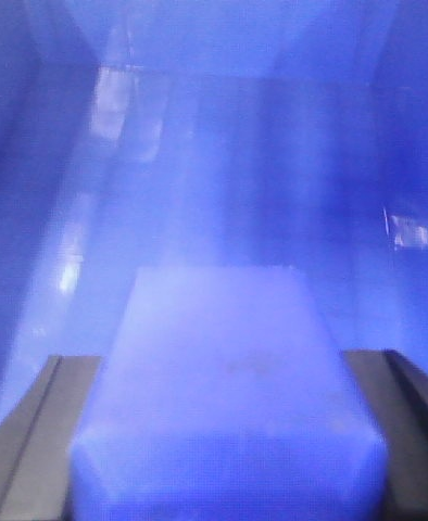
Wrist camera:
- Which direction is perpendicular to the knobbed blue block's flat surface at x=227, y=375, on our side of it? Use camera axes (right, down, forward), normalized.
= x=-0.01, y=-0.90, z=-0.43
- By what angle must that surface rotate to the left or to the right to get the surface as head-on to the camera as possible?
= 0 degrees.
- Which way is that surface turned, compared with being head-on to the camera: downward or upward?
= Upward.
